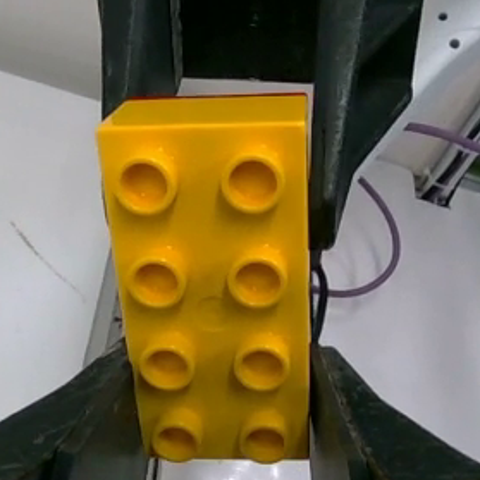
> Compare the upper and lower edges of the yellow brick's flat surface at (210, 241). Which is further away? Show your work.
Normal (right, down, forward): x=-0.05, y=0.37, z=-0.93
Result: The lower edge
